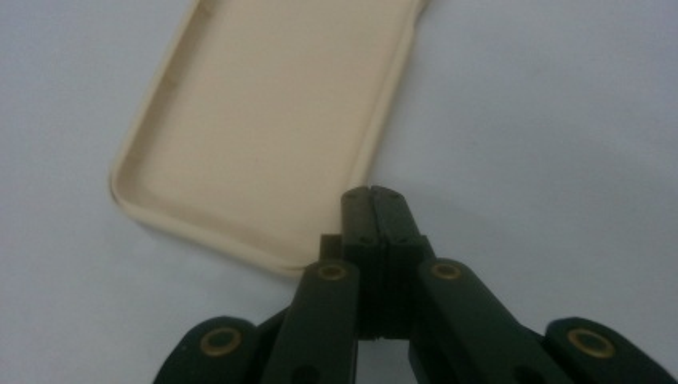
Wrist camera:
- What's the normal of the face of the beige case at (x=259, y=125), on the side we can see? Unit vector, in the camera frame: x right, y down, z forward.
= (-0.09, -0.16, -0.98)
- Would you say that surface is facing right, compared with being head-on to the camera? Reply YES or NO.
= NO
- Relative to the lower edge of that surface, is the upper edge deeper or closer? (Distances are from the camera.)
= deeper
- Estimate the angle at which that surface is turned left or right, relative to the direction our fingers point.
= 7 degrees left
